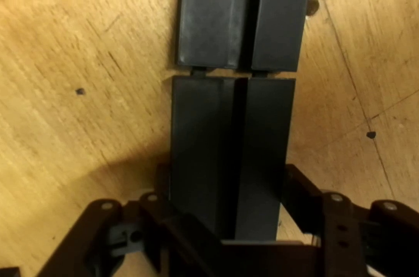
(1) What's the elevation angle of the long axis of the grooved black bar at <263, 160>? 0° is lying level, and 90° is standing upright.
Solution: 2°.
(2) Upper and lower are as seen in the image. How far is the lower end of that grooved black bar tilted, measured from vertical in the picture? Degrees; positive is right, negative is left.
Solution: -7
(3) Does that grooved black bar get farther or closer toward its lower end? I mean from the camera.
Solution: Farther.
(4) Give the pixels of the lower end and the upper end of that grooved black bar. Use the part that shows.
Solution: <253, 243> and <273, 78>
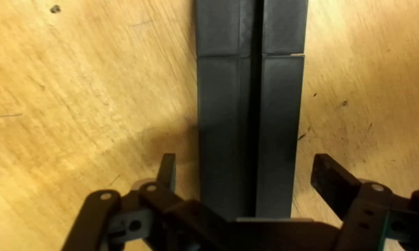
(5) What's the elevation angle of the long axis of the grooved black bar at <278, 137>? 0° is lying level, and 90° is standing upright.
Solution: 0°.
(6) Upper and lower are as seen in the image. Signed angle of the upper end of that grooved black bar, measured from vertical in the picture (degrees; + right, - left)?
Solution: 4
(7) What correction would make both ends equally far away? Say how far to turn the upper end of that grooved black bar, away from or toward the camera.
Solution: Turn it 19° away from the camera.
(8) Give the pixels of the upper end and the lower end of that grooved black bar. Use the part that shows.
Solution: <283, 55> and <272, 219>
